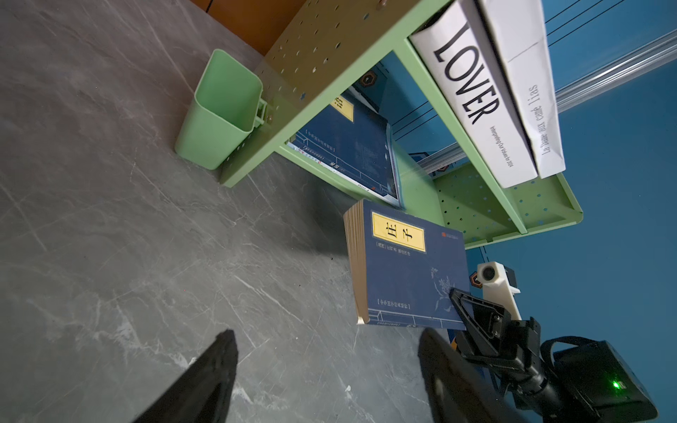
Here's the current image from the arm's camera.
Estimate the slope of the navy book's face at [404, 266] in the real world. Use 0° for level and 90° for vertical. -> 15°.
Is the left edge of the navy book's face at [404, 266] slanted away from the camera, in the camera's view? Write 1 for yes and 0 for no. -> 0
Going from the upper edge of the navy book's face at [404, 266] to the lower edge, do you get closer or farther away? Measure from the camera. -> Closer.
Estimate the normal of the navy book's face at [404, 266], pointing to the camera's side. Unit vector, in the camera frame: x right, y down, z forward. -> x=0.54, y=-0.31, z=-0.78
